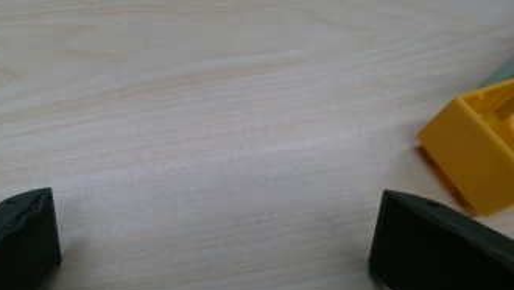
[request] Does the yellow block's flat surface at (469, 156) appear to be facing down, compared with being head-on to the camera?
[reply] yes
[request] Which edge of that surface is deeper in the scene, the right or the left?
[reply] left
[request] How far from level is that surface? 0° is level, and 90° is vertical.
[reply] 86°
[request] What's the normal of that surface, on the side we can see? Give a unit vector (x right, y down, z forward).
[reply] (-0.88, 0.21, -0.42)
